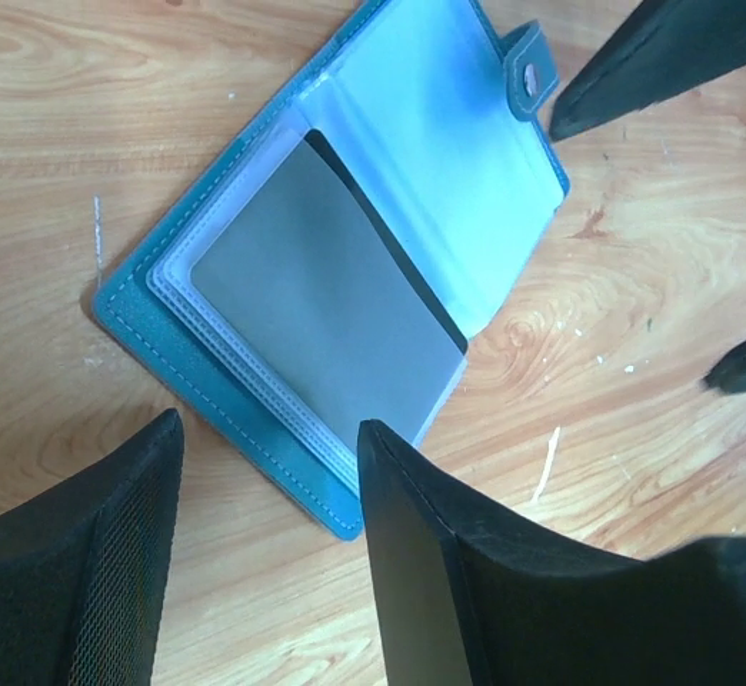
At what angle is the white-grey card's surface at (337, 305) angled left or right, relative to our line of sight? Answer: right by 42 degrees
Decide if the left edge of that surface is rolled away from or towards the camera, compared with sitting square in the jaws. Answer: towards
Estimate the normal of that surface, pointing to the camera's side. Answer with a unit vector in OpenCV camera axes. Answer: x=0.71, y=0.04, z=-0.71
